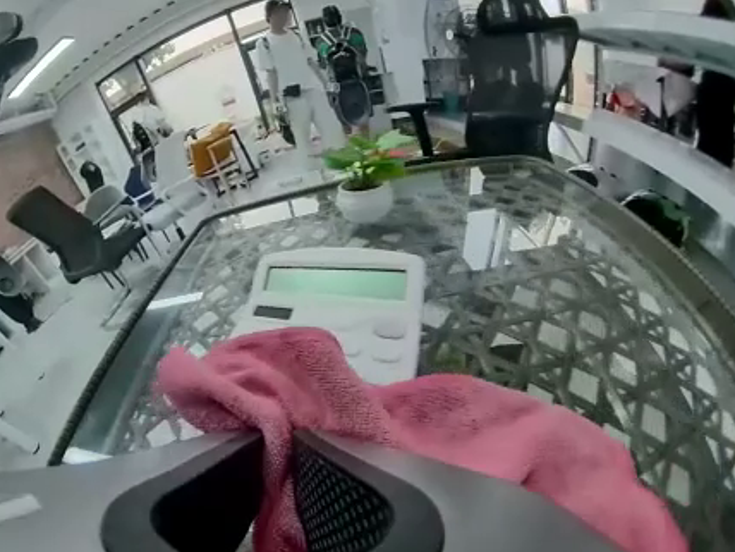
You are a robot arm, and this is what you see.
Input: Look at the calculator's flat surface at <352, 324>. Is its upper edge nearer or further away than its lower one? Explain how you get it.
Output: Normal (right, down, forward): x=-0.10, y=-0.59, z=-0.80
Result: Further away
